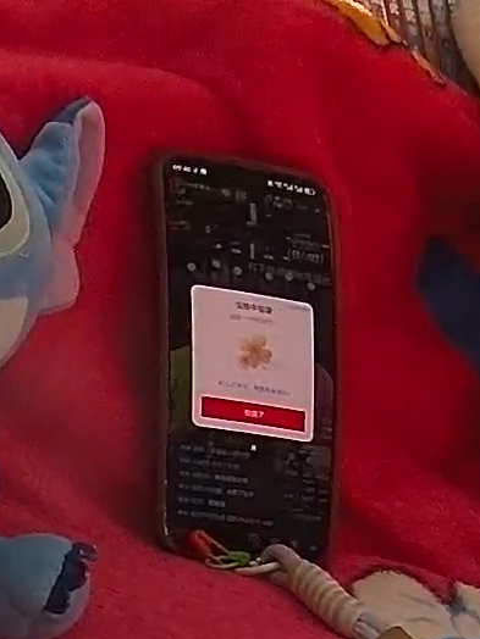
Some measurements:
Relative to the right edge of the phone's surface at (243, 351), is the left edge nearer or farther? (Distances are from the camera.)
nearer
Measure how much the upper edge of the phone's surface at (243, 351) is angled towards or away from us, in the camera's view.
5 degrees away
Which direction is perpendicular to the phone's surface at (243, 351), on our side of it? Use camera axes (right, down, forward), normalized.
x=0.32, y=-0.13, z=-0.94
